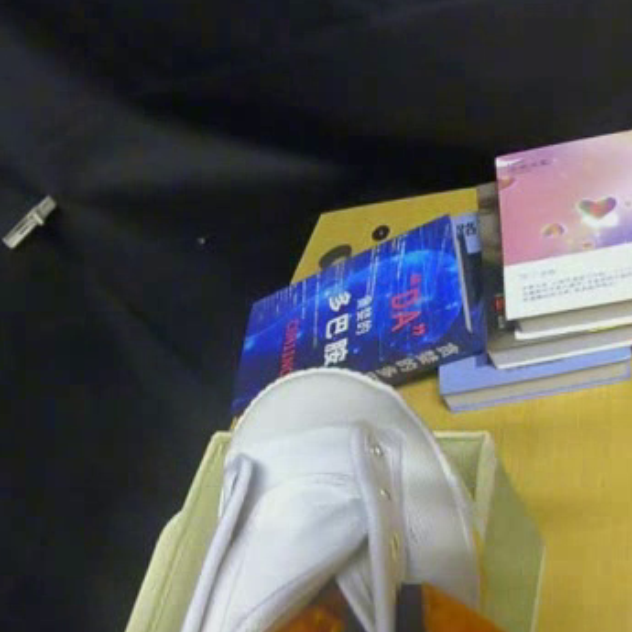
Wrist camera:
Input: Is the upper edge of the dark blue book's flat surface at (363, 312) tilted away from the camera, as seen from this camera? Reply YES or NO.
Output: YES
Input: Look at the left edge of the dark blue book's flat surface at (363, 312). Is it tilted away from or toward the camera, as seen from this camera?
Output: away
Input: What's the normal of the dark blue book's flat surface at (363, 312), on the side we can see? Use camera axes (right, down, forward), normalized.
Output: (-0.59, -0.57, -0.57)
